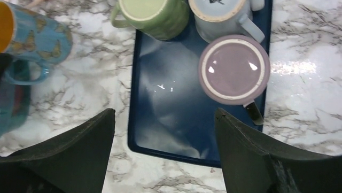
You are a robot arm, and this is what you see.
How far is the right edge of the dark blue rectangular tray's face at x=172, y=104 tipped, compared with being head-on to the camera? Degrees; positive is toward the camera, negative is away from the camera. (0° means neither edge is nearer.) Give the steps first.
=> Normal (right, down, forward): x=-0.29, y=0.03, z=-0.96
Result: 16
